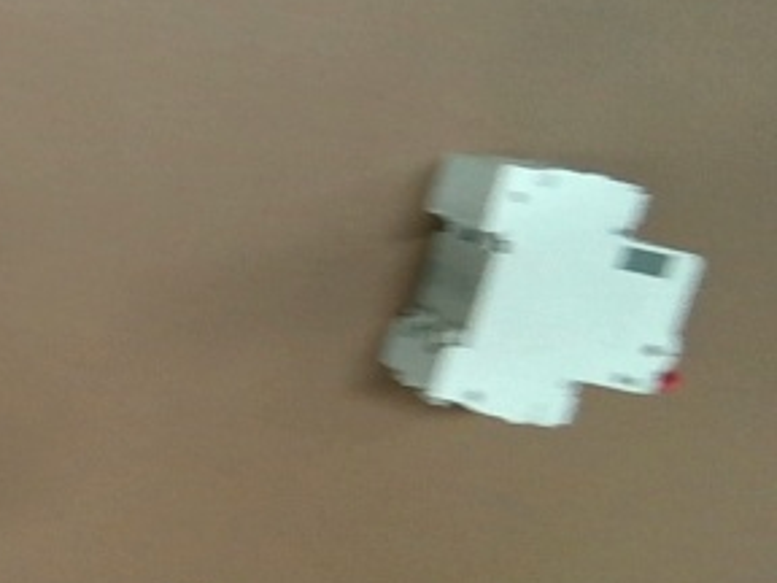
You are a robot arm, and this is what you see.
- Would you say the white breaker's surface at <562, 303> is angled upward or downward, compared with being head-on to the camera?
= Downward.
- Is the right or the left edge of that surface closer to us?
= The left edge.
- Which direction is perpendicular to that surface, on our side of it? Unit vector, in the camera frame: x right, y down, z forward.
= x=0.40, y=0.23, z=-0.89
